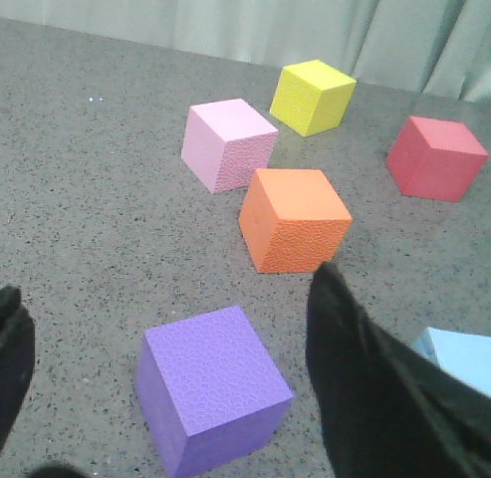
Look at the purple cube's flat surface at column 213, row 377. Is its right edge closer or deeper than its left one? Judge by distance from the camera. Deeper.
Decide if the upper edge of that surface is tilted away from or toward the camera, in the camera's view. Away.
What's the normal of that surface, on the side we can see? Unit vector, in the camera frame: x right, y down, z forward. (0.23, -0.71, -0.66)
